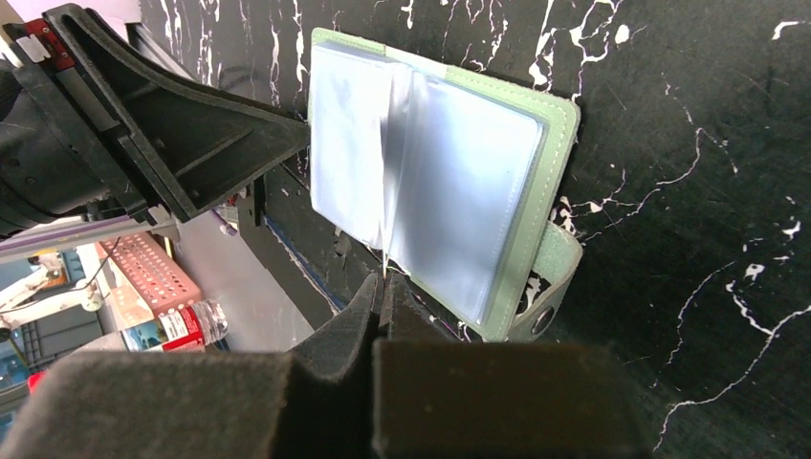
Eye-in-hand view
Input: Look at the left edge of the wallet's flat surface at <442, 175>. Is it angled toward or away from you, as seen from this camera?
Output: Away
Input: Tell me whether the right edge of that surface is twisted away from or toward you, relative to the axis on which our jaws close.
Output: Toward
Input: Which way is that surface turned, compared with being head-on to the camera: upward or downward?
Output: Down
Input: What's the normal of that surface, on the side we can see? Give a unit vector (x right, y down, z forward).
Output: x=-0.72, y=0.25, z=-0.65
